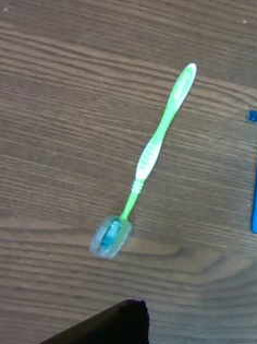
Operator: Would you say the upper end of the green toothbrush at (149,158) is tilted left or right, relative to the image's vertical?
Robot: Right.
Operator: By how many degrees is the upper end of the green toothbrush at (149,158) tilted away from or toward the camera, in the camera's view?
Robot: 4° away.
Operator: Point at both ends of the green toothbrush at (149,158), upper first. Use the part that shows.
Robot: (192,62) and (104,258)
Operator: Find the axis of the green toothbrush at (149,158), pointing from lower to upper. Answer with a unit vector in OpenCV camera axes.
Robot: (0.39, -0.92, 0.02)
